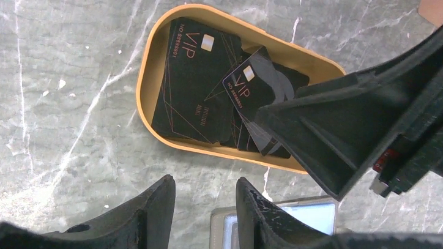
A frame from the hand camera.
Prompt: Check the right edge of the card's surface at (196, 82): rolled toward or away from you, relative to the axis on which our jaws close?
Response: away from me

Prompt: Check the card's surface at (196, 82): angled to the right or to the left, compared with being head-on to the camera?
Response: to the right

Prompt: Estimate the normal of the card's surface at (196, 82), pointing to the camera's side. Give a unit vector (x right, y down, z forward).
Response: x=0.38, y=0.08, z=-0.92

